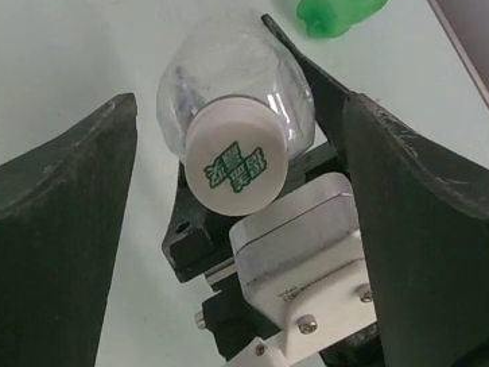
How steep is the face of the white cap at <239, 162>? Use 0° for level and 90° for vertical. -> 38 degrees
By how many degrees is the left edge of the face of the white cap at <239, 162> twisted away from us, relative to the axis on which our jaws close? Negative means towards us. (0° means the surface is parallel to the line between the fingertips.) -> -3
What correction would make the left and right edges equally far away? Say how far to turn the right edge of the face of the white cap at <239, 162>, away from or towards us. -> Turn it 2 degrees towards us
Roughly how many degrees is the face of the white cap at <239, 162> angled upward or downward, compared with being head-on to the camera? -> 23 degrees down
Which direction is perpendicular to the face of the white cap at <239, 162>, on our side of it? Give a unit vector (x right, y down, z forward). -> x=0.04, y=0.43, z=-0.90
